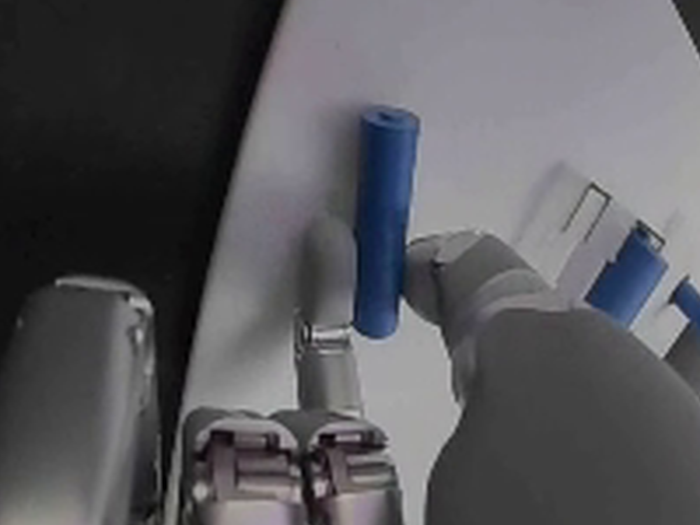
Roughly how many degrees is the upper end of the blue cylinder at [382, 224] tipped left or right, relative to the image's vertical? 4° right
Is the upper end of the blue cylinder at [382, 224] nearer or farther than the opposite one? nearer
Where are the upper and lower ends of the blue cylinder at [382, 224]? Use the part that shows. [391, 108] and [373, 338]
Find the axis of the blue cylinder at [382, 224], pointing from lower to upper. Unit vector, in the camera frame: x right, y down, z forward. (0.05, -0.87, -0.49)
